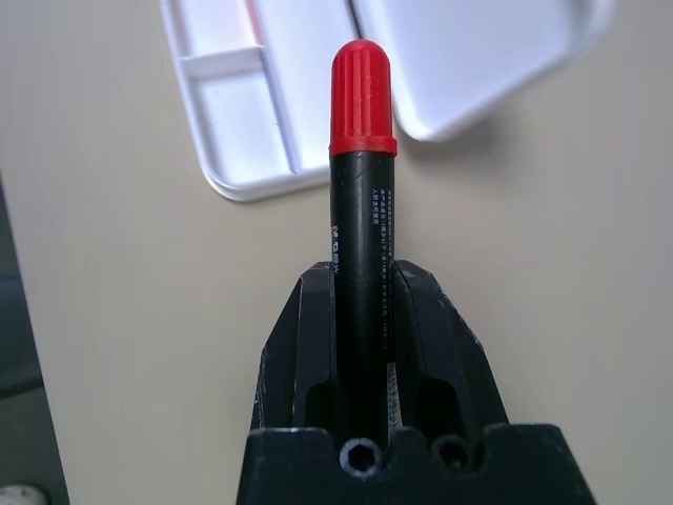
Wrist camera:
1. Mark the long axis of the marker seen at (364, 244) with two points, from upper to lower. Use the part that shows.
(360, 40) and (367, 446)
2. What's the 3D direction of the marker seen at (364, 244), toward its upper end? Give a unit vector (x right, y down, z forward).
[-0.01, -1.00, 0.08]
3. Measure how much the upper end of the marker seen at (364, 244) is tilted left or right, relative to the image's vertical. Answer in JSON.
{"direction": "left", "degrees": 1}
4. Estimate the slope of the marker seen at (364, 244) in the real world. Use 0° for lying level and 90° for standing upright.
3 degrees
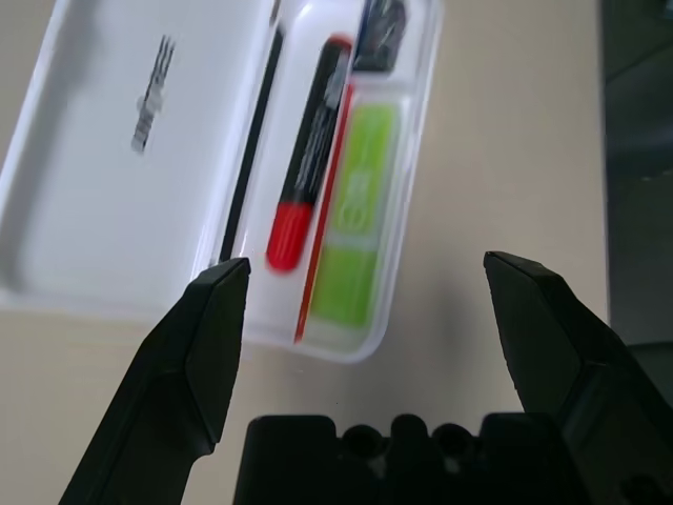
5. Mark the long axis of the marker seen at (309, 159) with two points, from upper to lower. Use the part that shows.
(342, 36) and (279, 270)
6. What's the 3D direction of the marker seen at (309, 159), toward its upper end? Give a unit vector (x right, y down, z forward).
[0.24, -0.96, 0.15]
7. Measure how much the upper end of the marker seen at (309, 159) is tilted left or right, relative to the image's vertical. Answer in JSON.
{"direction": "right", "degrees": 15}
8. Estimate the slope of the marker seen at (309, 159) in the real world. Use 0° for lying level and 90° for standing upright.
1 degree
